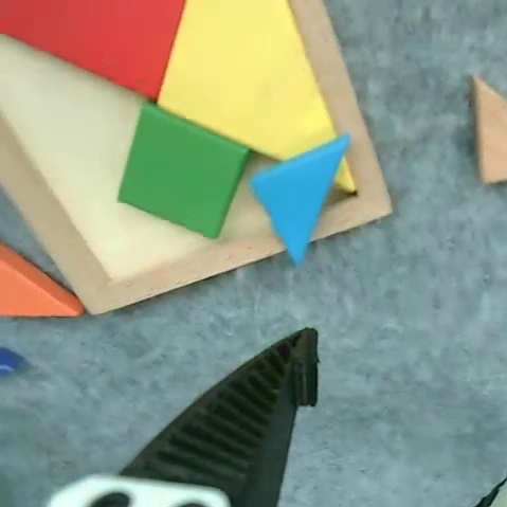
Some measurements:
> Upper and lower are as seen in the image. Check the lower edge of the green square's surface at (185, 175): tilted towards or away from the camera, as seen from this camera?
away
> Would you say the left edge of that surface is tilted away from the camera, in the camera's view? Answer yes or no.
yes
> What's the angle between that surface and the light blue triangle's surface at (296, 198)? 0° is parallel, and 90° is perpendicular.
3 deg
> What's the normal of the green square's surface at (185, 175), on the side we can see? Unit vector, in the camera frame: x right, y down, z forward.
x=-0.20, y=0.43, z=-0.88
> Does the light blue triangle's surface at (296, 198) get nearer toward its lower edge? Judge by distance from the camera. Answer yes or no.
no
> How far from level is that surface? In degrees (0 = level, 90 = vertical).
3 deg
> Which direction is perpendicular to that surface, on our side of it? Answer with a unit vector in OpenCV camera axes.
x=-0.19, y=0.47, z=-0.86
